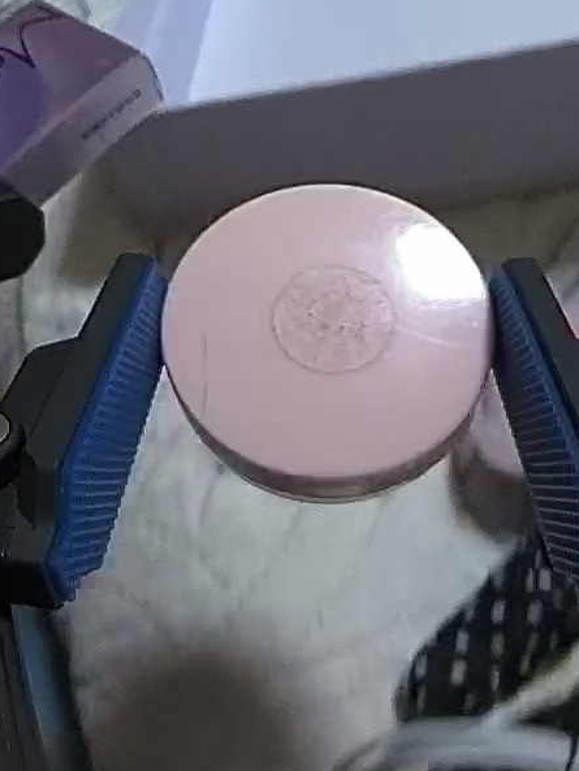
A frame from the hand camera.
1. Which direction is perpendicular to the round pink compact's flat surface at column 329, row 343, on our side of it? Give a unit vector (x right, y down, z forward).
[-0.12, -0.34, -0.93]
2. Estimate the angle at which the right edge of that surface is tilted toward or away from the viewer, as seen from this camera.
5° toward.
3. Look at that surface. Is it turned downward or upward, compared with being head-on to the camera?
Up.
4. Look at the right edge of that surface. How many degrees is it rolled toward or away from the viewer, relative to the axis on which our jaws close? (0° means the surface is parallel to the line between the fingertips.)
5° toward.
